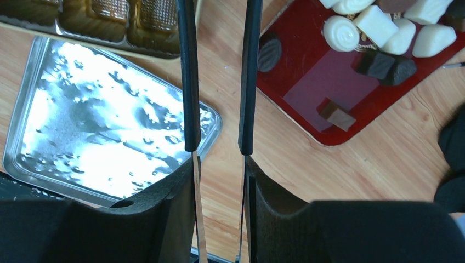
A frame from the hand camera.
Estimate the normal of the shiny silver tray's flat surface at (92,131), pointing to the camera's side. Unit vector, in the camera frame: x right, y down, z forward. (0.12, 0.51, -0.85)
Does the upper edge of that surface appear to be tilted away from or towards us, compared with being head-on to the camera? towards
